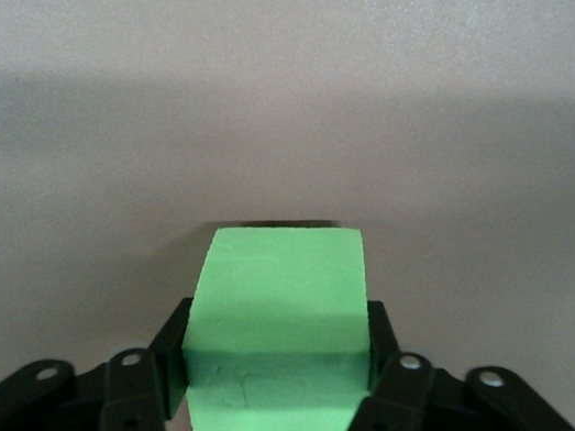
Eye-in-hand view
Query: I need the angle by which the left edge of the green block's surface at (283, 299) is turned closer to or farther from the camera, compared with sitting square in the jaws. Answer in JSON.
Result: {"direction": "closer", "degrees": 2}
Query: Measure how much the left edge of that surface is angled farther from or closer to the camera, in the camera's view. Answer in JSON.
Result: {"direction": "farther", "degrees": 2}
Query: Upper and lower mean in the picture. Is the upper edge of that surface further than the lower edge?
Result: yes
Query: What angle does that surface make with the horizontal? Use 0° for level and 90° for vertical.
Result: 70 deg
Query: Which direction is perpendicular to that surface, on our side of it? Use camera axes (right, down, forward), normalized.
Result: [-0.02, -0.76, -0.65]
